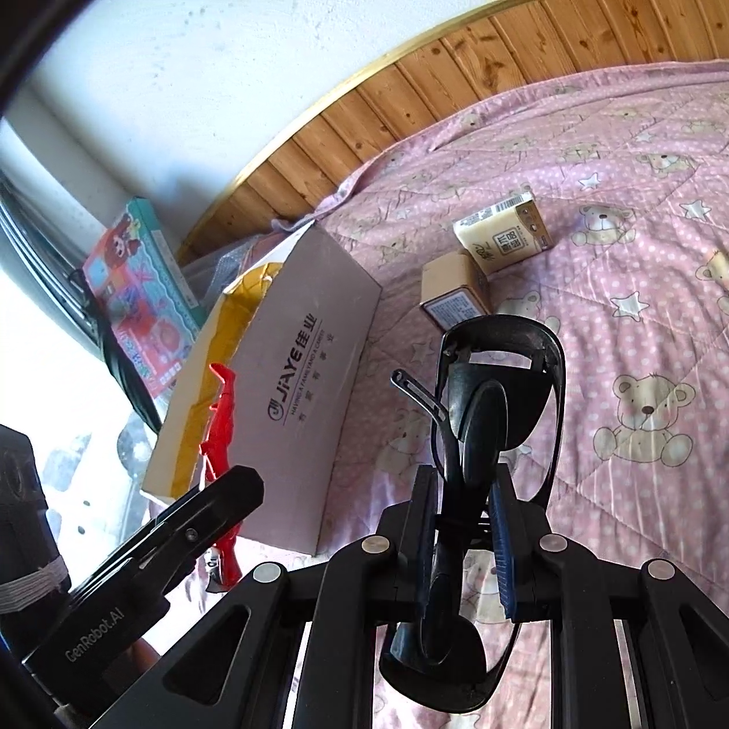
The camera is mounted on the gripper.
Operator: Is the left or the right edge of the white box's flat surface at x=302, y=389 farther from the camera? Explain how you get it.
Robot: Normal (right, down, forward): (0.71, -0.20, -0.68)
Result: right
